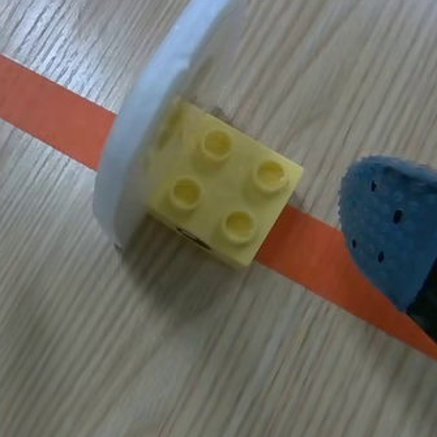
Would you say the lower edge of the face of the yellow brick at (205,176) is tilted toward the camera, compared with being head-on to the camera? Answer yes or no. yes
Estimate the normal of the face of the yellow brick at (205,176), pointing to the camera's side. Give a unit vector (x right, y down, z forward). x=0.06, y=-0.12, z=-0.99
